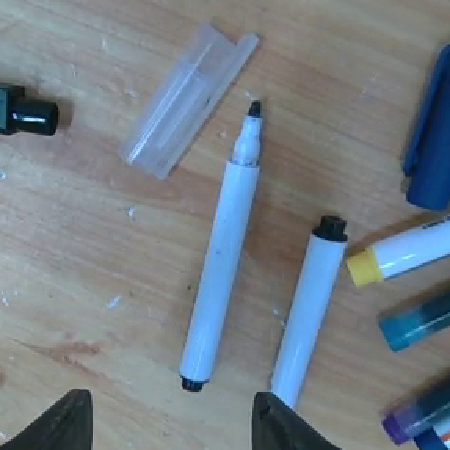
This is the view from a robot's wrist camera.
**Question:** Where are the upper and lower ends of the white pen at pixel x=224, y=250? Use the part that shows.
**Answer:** x=258, y=101 and x=192, y=391

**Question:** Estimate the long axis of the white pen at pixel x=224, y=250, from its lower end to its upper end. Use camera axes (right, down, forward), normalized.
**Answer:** x=0.21, y=-0.95, z=-0.25

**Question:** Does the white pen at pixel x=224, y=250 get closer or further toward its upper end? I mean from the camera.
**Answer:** Closer.

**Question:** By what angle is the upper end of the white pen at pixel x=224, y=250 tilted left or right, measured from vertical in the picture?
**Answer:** 13° right.

